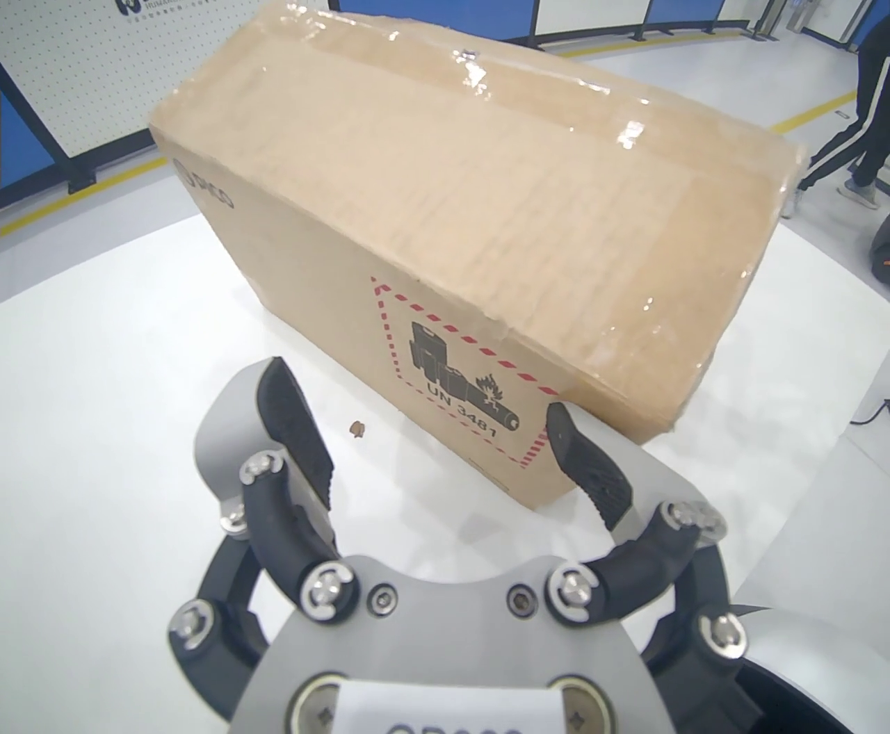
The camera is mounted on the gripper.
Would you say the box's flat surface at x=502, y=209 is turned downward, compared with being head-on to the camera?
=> nope
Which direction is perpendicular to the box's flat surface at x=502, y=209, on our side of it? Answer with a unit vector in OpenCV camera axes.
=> (-0.13, -0.33, -0.93)
